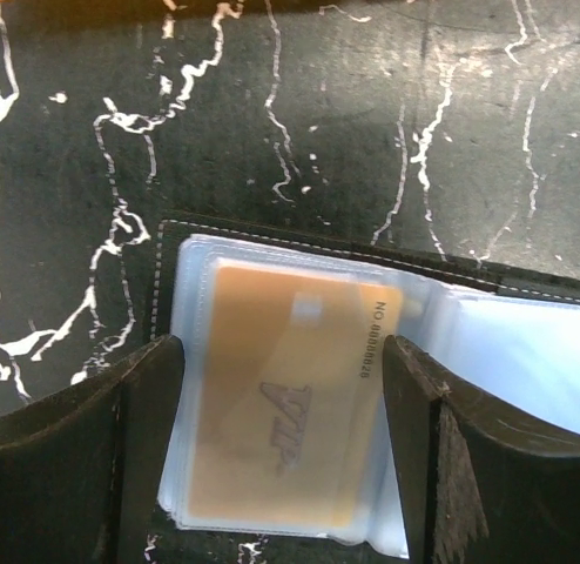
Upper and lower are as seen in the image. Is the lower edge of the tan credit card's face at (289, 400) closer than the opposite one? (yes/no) No.
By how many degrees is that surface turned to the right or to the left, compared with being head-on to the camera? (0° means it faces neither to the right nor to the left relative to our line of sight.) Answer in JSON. {"direction": "left", "degrees": 2}
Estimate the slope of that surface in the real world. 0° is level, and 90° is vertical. 6°.
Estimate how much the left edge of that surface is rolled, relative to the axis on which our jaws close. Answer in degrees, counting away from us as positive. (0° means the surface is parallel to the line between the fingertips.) 1
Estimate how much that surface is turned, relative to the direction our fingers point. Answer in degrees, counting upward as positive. 34
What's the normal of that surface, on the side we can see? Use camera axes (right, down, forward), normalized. x=-0.03, y=0.27, z=-0.96
